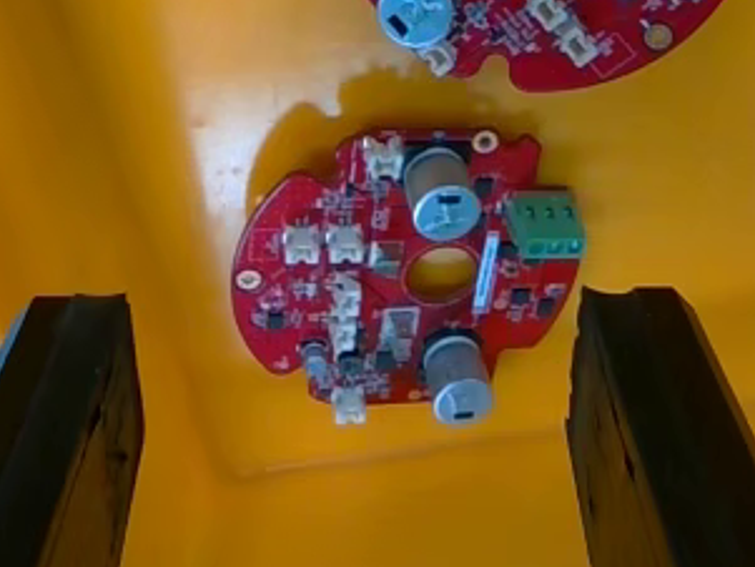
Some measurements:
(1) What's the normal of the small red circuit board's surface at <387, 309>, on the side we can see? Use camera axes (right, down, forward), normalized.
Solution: x=0.17, y=0.68, z=-0.71
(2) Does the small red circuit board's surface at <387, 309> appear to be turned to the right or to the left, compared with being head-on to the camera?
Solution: To the right.
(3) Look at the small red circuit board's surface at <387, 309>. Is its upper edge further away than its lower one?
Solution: No.
